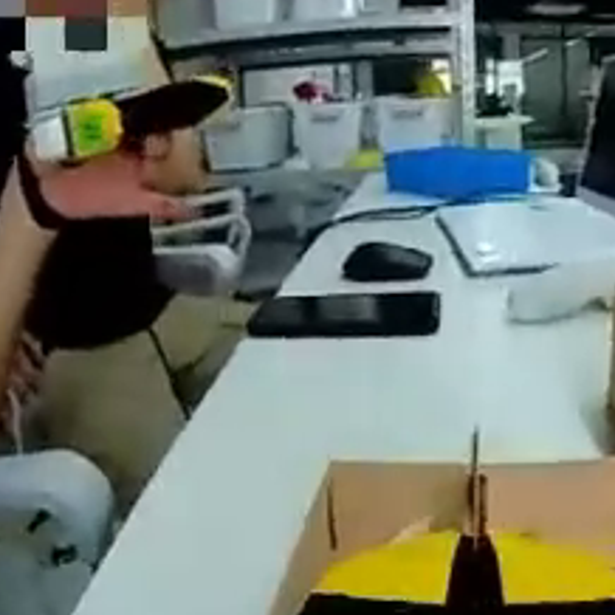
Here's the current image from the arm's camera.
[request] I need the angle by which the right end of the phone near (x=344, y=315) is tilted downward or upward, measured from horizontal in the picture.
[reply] 1° upward.
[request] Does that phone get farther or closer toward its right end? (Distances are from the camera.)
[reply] Closer.
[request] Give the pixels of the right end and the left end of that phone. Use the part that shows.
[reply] (x=439, y=312) and (x=248, y=317)
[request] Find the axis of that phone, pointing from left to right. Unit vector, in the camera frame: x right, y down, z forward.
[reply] (0.97, -0.03, -0.23)
